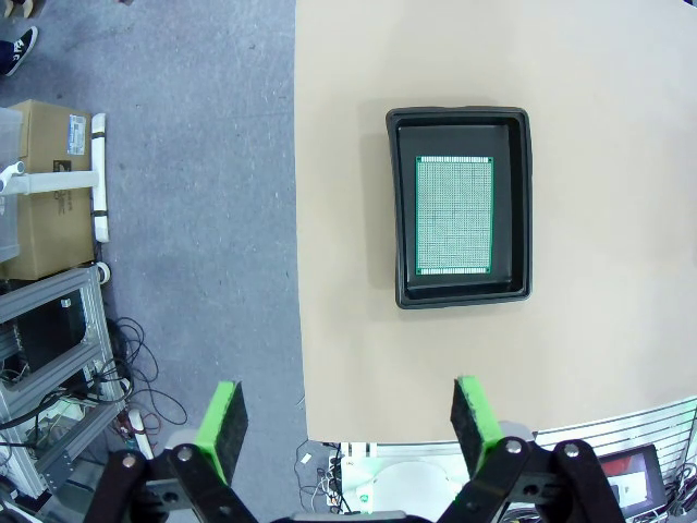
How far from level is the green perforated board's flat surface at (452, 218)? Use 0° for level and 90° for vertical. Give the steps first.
Normal (right, down, forward): [-0.05, 0.22, -0.97]
Up: [-0.04, 0.21, -0.98]
Result: 1°
